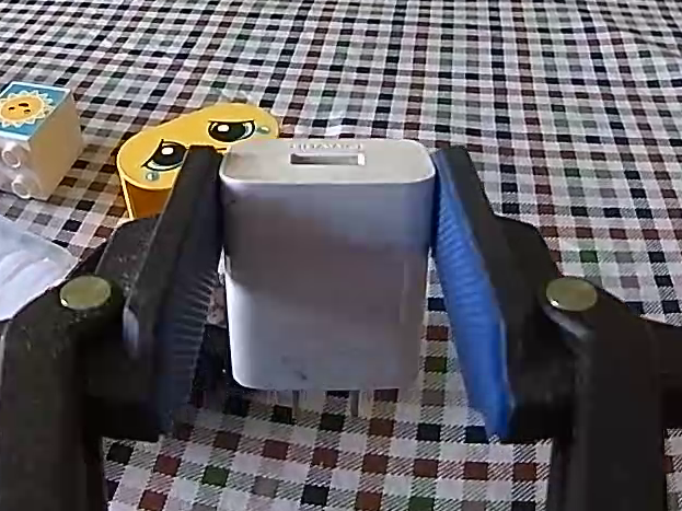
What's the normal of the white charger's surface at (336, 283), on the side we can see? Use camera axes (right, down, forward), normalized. (0.02, 0.51, -0.86)
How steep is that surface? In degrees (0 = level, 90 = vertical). 74 degrees.
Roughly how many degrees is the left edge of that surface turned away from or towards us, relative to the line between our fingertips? 0 degrees.
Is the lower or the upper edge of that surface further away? Lower.
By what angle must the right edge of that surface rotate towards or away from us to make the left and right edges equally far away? Turn it towards us by 1 degree.
